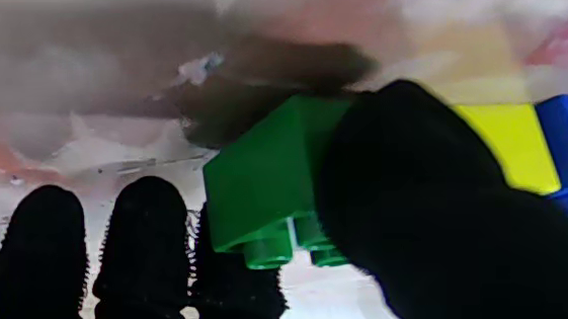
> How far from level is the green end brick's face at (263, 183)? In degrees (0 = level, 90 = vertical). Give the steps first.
Normal (right, down, forward): x=-0.70, y=0.01, z=-0.72
Up: x=0.22, y=0.91, z=-0.34
Result: 84 degrees.
